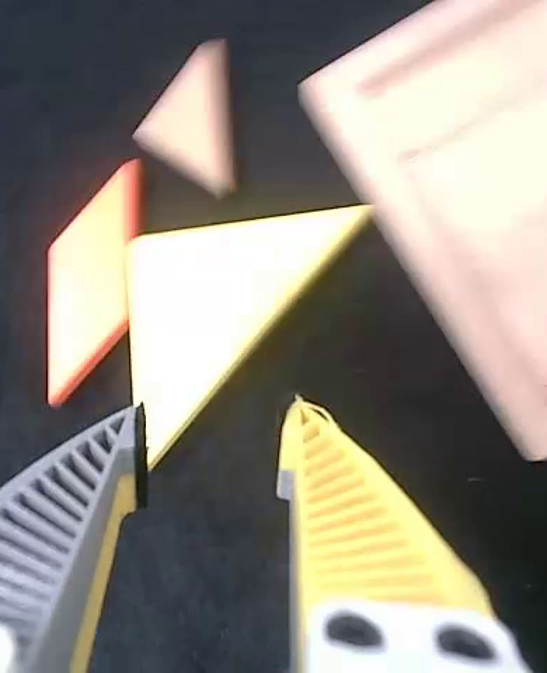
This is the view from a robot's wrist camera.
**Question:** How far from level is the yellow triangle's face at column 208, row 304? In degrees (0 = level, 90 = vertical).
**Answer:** 1 degree

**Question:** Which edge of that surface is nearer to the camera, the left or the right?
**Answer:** the right edge

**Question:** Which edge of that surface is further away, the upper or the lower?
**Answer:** the upper edge

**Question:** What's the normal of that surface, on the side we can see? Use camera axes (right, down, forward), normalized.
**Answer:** [-0.12, -0.15, -0.98]

